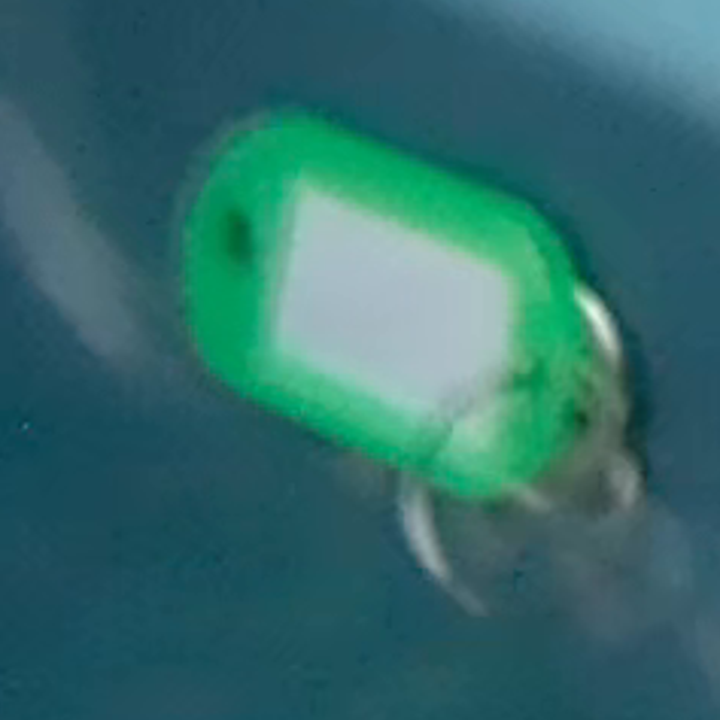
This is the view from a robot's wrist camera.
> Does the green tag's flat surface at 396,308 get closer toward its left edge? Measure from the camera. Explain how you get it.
Normal (right, down, forward): x=-0.76, y=0.35, z=-0.55
Result: No
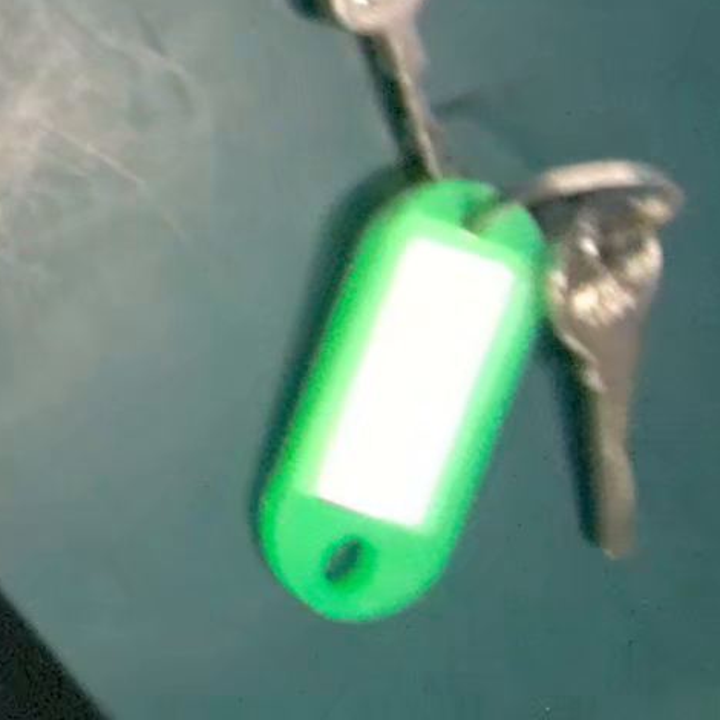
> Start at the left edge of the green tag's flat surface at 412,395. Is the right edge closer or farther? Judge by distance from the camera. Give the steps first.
Normal (right, down, forward): x=0.64, y=0.41, z=-0.65
Result: Farther
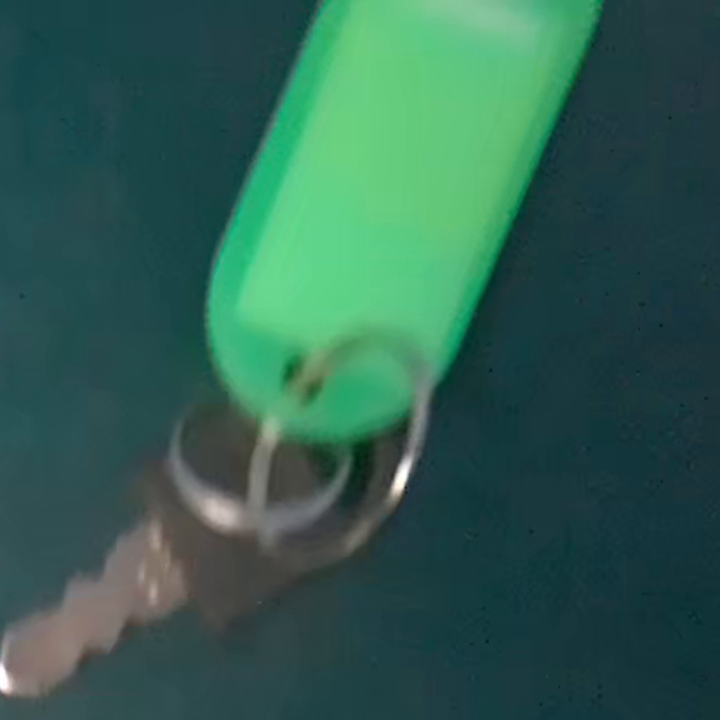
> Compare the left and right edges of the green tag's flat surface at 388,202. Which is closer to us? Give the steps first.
Normal (right, down, forward): x=0.33, y=-0.31, z=-0.89
Result: The left edge
